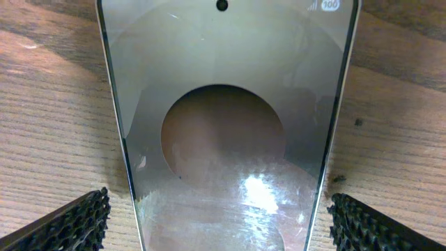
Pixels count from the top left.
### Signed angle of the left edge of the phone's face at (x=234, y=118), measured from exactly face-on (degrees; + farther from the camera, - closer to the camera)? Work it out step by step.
Normal (right, down, forward): (-0.05, 0.38, -0.92)
Result: 0

